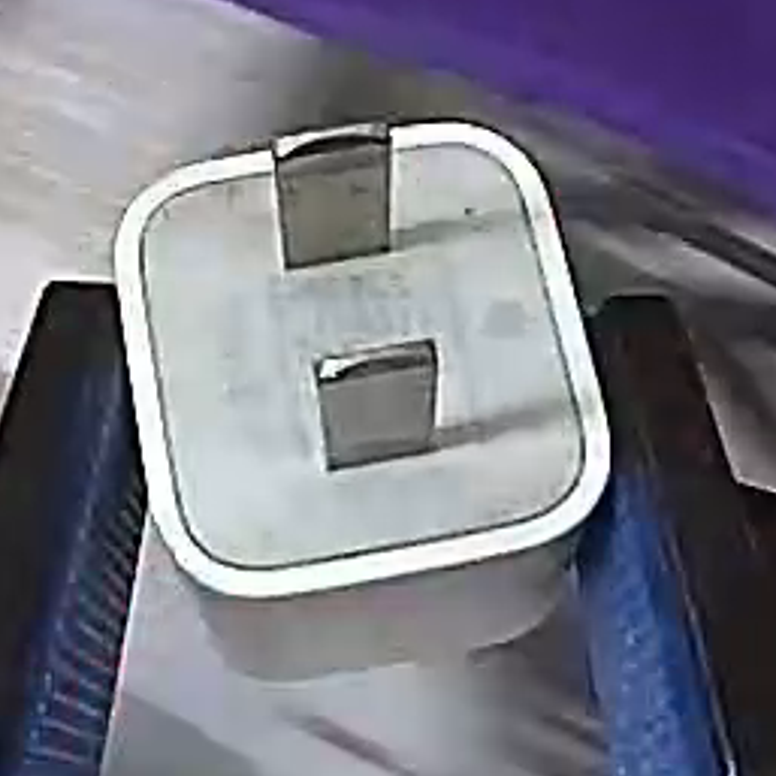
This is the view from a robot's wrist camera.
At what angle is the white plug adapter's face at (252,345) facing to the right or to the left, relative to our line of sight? Left by 4 degrees.
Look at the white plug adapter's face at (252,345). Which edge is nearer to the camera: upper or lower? Lower.
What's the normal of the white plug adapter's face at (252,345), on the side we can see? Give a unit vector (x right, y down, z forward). x=0.01, y=-0.26, z=-0.97
